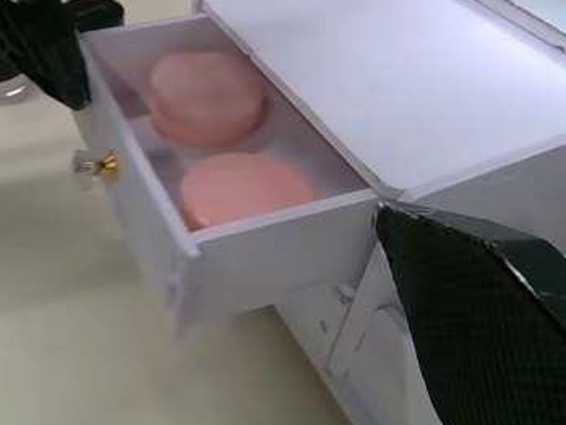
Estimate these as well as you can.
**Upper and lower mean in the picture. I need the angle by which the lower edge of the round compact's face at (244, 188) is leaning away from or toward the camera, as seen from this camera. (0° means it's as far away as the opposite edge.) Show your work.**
Normal (right, down, forward): [0.12, -0.73, -0.67]
Result: 49° toward

